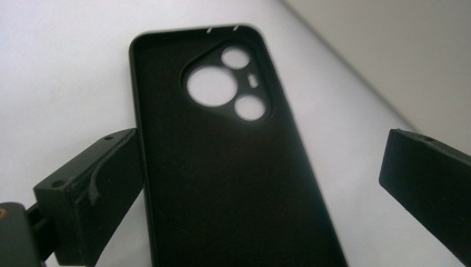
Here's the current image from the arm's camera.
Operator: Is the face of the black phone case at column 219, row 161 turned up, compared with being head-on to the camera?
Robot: Yes.
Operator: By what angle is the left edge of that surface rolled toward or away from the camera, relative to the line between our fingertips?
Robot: 7 deg toward the camera.
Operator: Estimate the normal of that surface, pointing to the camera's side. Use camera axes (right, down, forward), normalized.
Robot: [0.12, -0.43, -0.90]
